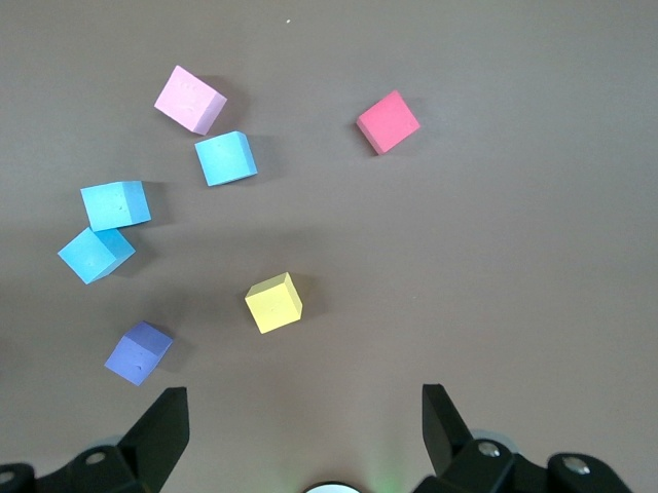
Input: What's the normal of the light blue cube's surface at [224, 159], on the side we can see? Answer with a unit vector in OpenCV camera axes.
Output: x=-0.02, y=0.18, z=-0.98
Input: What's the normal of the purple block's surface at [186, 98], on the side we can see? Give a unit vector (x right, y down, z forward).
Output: x=-0.04, y=0.22, z=-0.97
